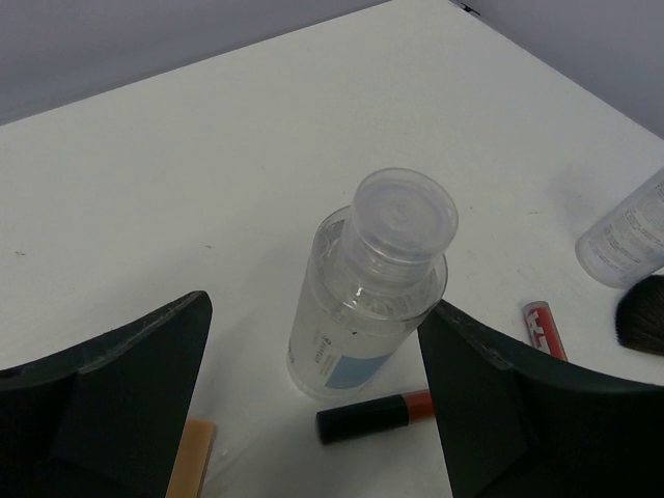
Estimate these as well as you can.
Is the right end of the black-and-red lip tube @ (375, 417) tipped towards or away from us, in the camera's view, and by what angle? 18° away from us
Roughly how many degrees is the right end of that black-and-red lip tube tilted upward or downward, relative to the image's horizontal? 12° upward
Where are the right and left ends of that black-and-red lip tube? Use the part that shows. (433, 404) and (316, 428)
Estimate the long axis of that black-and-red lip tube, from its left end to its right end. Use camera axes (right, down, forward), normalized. x=0.96, y=-0.09, z=0.26
